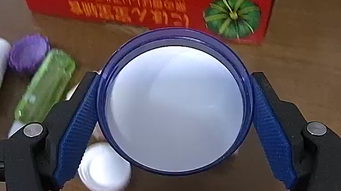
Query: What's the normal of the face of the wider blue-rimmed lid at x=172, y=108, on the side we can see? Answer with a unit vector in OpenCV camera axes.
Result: (0.02, -0.20, -0.98)
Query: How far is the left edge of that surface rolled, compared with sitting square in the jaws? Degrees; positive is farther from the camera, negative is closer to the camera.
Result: -2
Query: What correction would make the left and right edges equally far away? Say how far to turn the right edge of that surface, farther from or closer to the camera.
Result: turn it closer to the camera by 1 degree
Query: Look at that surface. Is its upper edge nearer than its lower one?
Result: nope
